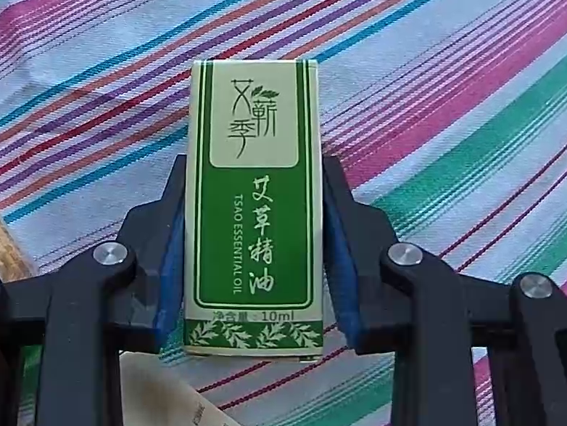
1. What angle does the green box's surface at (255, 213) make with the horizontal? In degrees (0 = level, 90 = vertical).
6 degrees
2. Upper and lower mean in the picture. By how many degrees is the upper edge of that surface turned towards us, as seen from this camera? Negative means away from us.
-5
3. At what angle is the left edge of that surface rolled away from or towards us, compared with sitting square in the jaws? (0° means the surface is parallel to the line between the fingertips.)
5 degrees away from us
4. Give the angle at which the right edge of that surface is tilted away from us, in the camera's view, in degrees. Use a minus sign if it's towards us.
-5
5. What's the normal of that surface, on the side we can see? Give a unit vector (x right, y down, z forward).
x=-0.02, y=-0.08, z=-1.00
